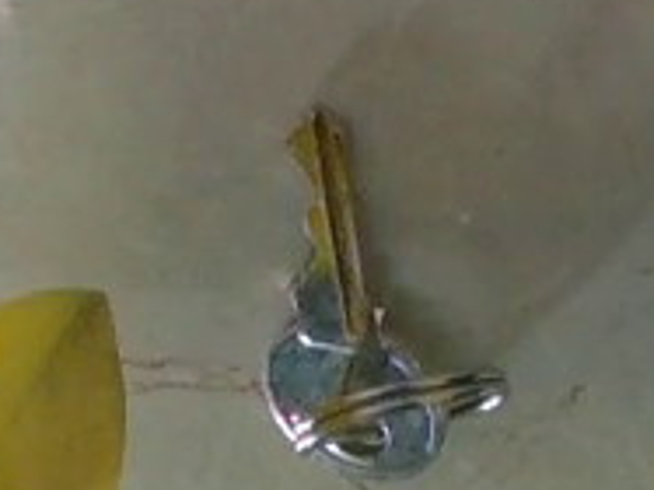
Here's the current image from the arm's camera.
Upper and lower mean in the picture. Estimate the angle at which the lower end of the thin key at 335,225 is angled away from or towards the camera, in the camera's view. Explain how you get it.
Ends: lower 359,344; upper 313,110
Axis, upper to lower (right, down, forward): [0.17, 0.76, 0.62]
Result: away by 38°
